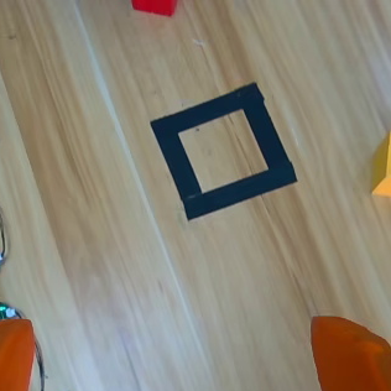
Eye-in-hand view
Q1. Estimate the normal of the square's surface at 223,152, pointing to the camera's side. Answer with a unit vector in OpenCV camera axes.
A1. x=-0.02, y=-0.34, z=-0.94

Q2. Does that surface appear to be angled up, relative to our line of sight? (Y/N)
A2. Y

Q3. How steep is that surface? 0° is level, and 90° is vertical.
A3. 0°

